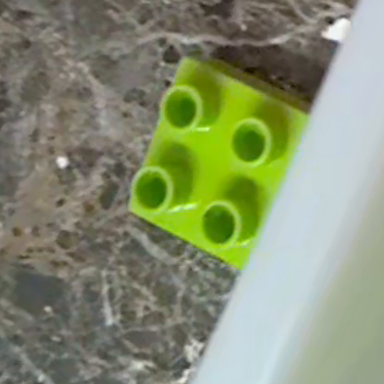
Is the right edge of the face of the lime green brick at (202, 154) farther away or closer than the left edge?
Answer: Closer.
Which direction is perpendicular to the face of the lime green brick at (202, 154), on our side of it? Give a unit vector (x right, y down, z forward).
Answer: [-0.61, 0.06, -0.79]
